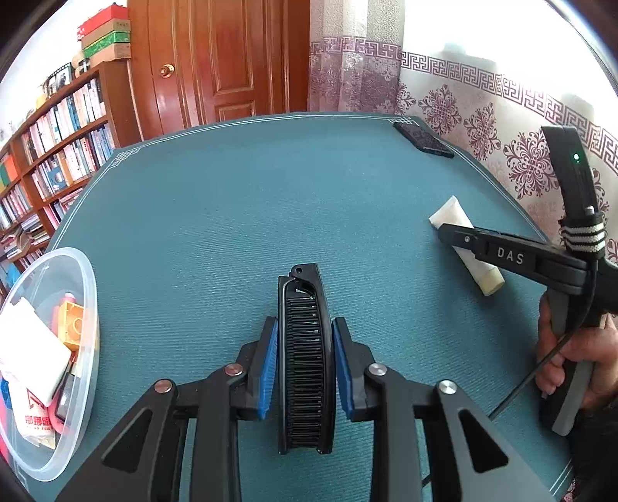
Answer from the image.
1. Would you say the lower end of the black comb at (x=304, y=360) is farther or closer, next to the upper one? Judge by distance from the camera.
closer
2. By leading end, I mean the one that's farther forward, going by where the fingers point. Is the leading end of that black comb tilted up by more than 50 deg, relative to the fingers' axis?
no
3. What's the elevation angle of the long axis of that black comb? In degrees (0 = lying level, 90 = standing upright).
7 deg
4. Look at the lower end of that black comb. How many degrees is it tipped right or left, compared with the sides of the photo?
3 deg right
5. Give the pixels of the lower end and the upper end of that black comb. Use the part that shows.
(x=309, y=454) and (x=299, y=264)
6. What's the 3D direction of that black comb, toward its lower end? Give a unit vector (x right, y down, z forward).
x=0.06, y=0.81, z=-0.58
